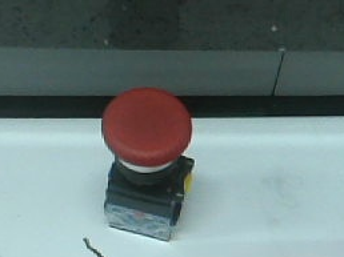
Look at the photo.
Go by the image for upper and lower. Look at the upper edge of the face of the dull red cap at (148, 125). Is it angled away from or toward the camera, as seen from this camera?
Away.
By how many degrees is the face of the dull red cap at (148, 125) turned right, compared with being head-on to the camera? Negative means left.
0
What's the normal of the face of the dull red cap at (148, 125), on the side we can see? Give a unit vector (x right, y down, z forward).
(0.03, -0.59, -0.81)
